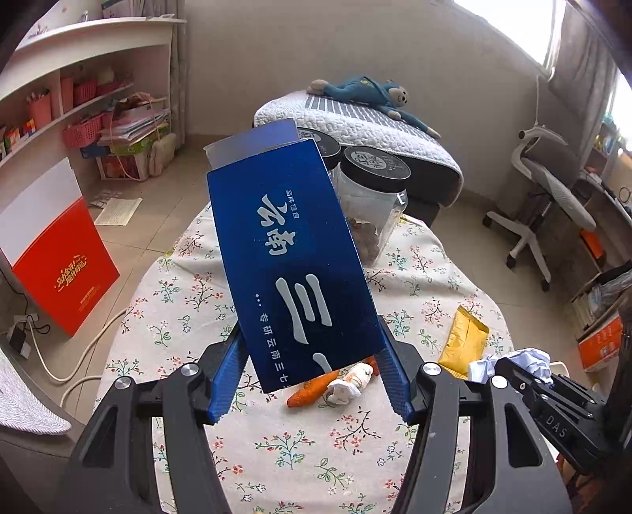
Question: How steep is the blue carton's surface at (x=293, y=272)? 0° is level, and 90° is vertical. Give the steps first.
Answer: Normal (right, down, forward): x=0.01, y=-0.14, z=-0.99
Up: x=0.18, y=-0.67, z=-0.72
Result: 36°

